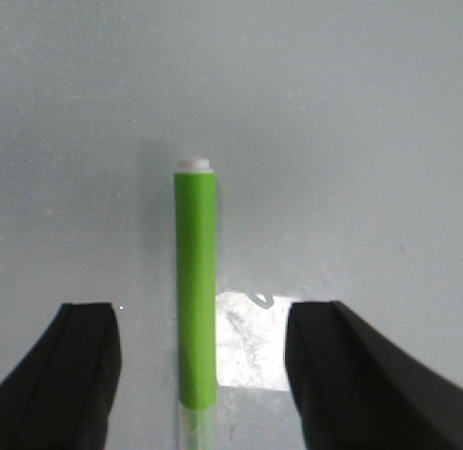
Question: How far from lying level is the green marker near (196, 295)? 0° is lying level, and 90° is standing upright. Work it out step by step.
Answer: Ends: upper (195, 158); lower (197, 449)
Axis, lower to upper (right, down, forward): [0.01, -0.99, -0.17]
Up: [0.11, 0.10, -0.99]
Result: 4°

